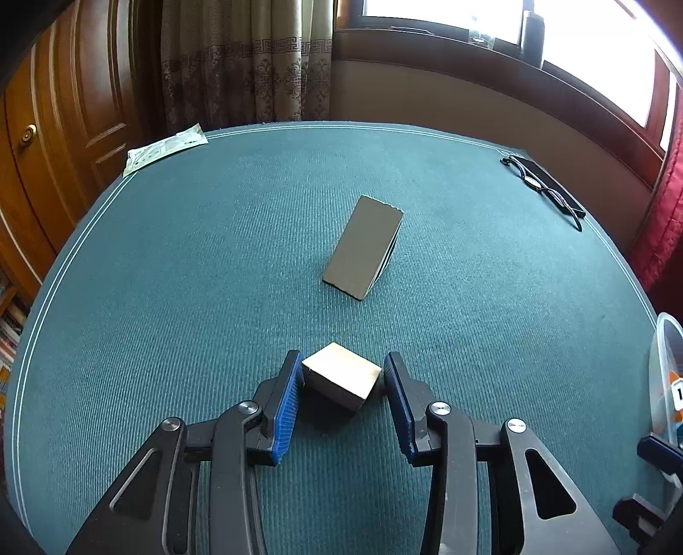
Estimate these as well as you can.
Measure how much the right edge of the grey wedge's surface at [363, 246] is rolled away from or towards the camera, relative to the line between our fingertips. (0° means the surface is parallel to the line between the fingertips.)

Towards by 25°

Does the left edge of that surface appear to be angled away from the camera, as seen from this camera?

Yes

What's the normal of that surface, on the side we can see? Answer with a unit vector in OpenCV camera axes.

(-0.40, -0.05, -0.91)

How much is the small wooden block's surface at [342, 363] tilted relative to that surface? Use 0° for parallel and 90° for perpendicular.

72°

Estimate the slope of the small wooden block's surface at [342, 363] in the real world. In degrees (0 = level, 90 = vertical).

29°

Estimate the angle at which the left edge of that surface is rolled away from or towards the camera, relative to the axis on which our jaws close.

Towards by 10°

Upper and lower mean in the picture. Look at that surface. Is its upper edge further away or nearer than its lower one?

Further away

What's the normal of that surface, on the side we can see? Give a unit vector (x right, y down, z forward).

(0.18, -0.91, -0.36)

